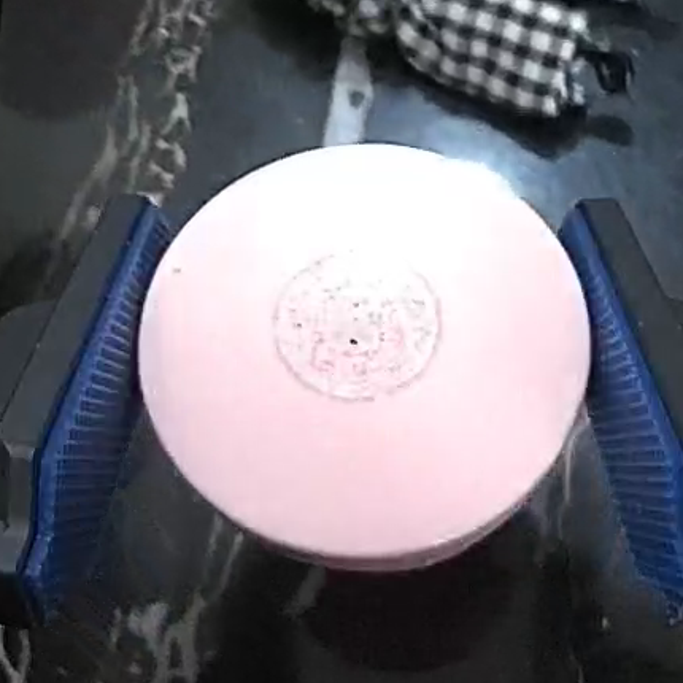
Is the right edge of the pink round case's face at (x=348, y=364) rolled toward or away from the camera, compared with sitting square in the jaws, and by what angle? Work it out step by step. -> Normal (right, down, forward): (-0.07, -0.32, -0.94)
Line between the fingertips: (1.00, 0.01, -0.02)
Result: 3° toward the camera
